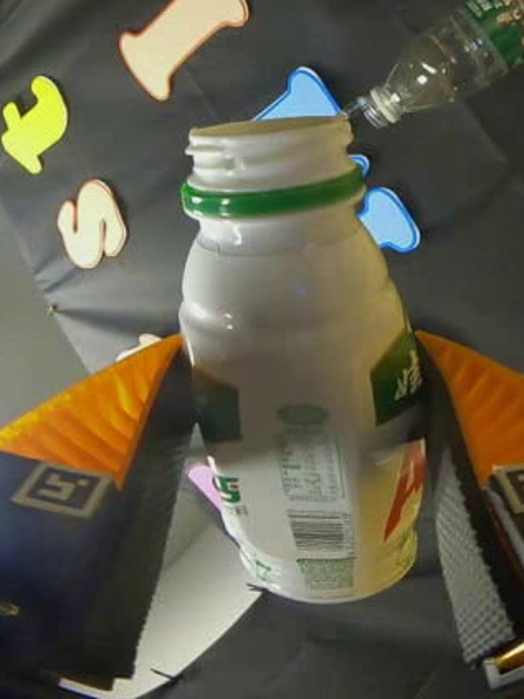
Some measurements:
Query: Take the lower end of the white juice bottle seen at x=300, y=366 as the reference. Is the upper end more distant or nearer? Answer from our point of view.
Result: nearer
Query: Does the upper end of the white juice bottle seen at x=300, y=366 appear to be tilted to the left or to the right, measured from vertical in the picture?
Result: left
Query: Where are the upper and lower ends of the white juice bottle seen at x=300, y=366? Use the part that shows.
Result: x=249, y=121 and x=361, y=598
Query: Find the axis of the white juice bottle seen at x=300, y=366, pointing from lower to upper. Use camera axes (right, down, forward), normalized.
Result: x=-0.18, y=-0.91, z=-0.37
